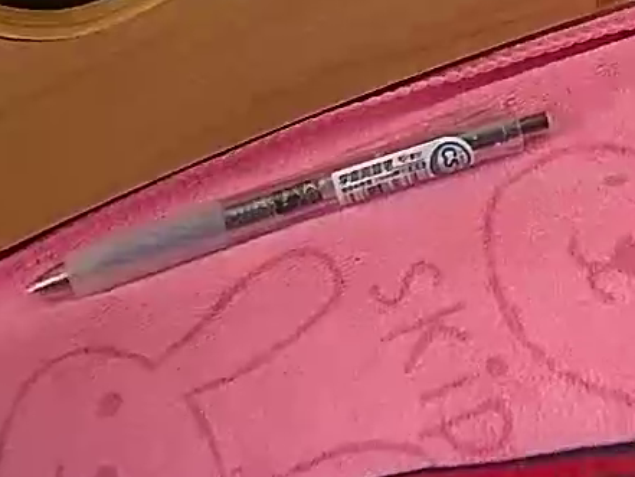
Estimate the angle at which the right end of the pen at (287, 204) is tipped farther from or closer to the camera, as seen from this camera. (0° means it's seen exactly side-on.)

6 degrees closer to the camera

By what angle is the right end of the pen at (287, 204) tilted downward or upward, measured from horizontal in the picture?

18 degrees upward

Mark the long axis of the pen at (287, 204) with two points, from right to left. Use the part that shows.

(549, 125) and (31, 291)

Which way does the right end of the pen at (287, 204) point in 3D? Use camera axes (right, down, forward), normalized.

x=0.95, y=-0.29, z=-0.09

